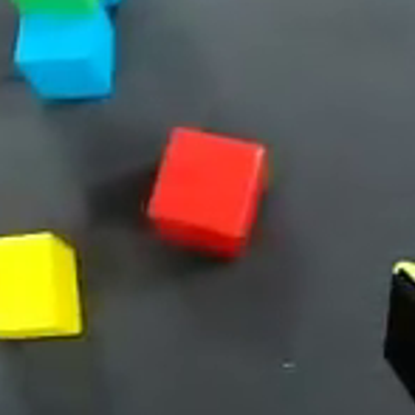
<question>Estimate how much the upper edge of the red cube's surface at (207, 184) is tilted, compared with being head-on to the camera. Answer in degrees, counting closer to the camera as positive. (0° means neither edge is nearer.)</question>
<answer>-17</answer>
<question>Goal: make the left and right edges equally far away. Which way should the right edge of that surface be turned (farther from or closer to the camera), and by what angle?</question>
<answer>turn it farther from the camera by 4 degrees</answer>
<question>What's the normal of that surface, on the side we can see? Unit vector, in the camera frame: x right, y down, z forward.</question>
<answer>[-0.06, -0.26, -0.96]</answer>
